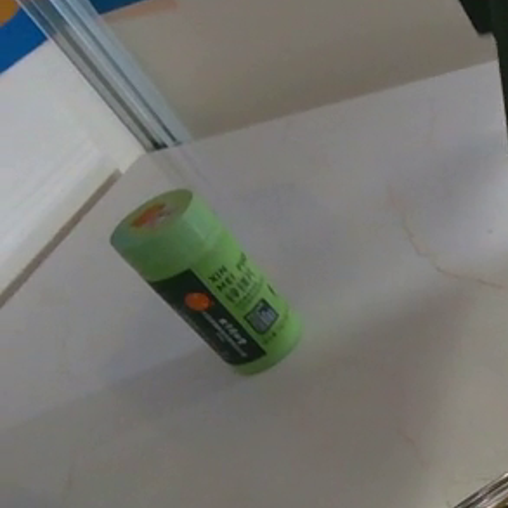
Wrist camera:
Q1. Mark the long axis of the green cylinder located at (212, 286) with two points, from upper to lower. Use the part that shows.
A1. (140, 206) and (279, 359)

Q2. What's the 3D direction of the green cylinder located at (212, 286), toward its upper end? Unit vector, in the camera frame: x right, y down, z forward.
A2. (-0.54, -0.72, -0.43)

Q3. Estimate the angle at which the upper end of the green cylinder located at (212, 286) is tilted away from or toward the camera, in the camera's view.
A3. Toward by 26 deg.

